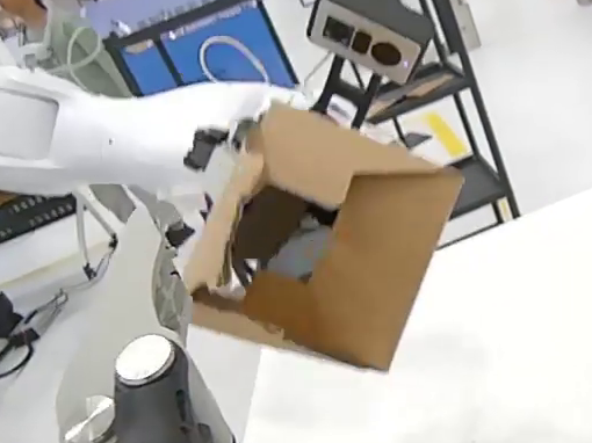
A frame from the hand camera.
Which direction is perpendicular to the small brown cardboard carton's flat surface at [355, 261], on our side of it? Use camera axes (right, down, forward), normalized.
(-0.04, -0.03, -1.00)
